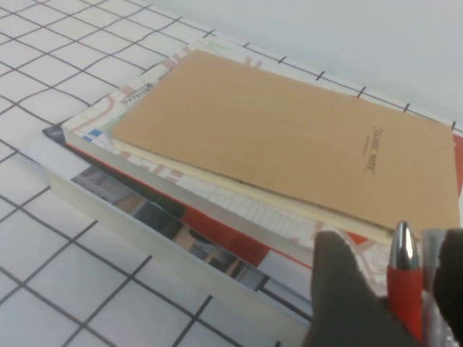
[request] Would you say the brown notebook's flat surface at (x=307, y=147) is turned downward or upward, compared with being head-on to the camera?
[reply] Up.
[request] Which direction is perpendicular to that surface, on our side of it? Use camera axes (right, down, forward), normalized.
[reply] (0.13, -0.75, -0.64)
